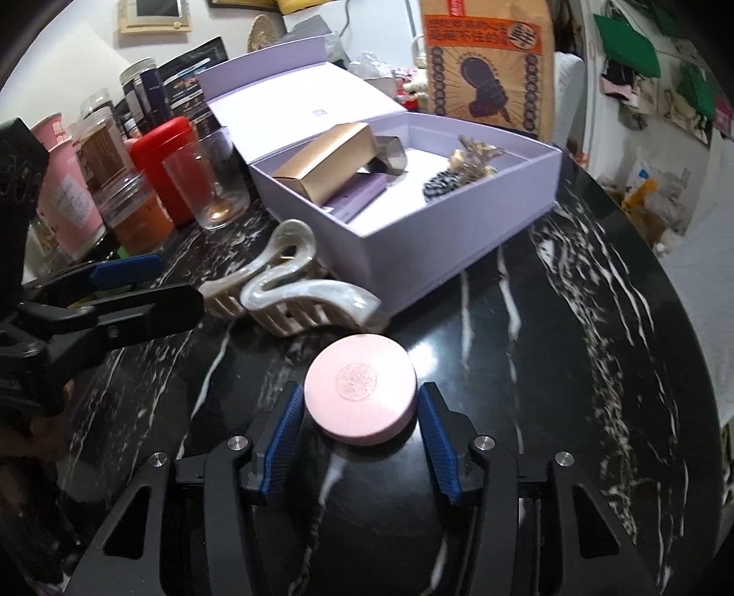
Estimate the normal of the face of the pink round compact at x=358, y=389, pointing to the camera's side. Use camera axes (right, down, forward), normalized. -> (-0.15, -0.62, -0.77)
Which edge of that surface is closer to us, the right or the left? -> right
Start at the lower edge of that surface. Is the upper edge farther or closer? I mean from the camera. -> farther
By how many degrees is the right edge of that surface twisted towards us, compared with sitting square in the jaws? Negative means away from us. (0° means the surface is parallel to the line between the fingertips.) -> 10
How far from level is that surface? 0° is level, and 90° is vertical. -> 4°
